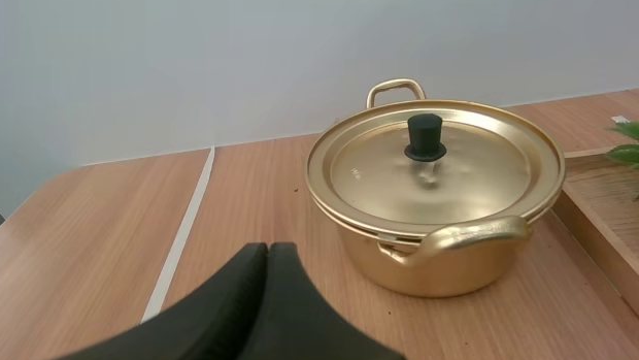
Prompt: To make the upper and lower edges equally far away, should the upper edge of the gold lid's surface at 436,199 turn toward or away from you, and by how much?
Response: turn it toward me by 52 degrees

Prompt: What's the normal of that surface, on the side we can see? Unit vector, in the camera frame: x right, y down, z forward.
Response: [-0.15, -0.82, -0.56]

